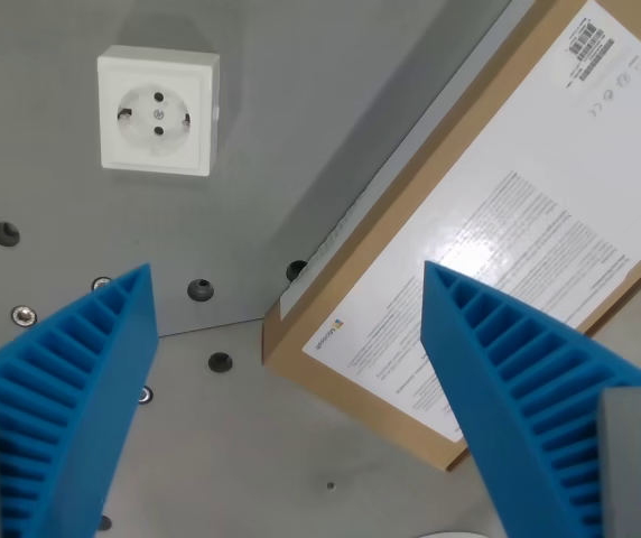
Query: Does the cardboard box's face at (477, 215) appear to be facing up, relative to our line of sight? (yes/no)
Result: no
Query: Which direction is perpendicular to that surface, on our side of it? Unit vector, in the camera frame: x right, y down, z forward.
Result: [0.05, 0.40, -0.91]
